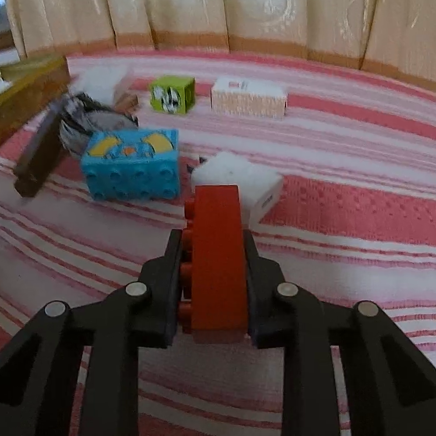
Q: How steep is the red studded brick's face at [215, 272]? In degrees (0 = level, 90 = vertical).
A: 2 deg
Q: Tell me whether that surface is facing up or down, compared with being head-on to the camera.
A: up
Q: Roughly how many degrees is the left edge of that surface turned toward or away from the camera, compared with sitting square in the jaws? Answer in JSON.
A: {"direction": "away", "degrees": 1}
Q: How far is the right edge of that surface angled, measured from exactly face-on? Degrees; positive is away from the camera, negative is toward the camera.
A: 0
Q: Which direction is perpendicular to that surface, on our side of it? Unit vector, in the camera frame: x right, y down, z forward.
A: (0.01, -0.63, -0.77)
